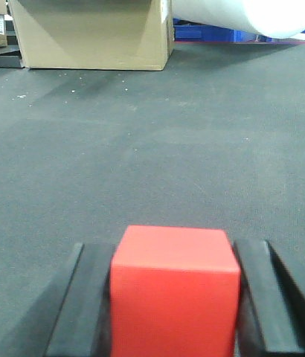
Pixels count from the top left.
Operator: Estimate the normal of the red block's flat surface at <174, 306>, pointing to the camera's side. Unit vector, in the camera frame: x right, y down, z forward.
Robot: (-0.04, 0.30, -0.95)
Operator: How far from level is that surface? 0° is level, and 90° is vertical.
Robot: 74°
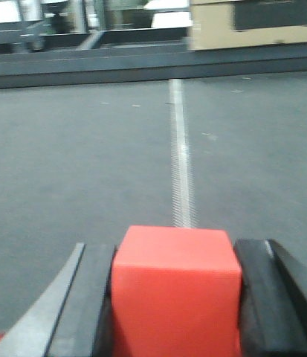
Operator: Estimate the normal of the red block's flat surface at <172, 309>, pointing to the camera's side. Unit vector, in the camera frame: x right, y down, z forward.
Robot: (-0.05, 0.19, -0.98)
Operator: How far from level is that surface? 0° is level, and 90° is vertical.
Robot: 68°
